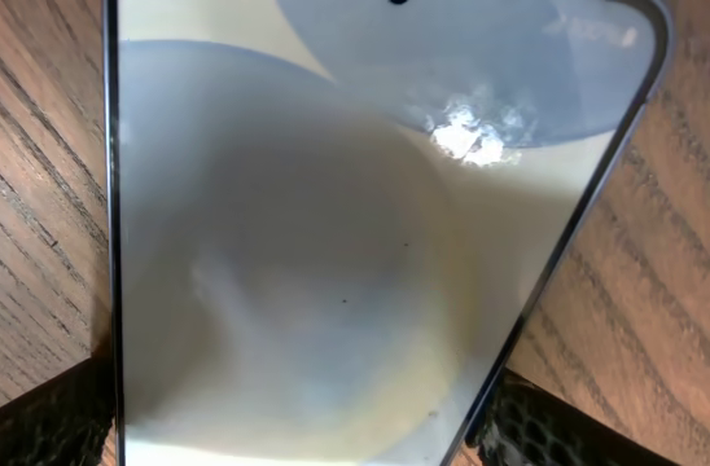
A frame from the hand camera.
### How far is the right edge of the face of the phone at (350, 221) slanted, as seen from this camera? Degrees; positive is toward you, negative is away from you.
-7

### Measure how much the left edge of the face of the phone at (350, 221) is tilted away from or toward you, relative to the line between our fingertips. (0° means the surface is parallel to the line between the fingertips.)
0 deg

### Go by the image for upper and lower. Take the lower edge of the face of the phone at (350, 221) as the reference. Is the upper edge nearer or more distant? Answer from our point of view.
nearer

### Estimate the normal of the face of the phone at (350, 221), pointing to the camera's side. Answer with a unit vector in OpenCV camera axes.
x=0.11, y=0.42, z=-0.90

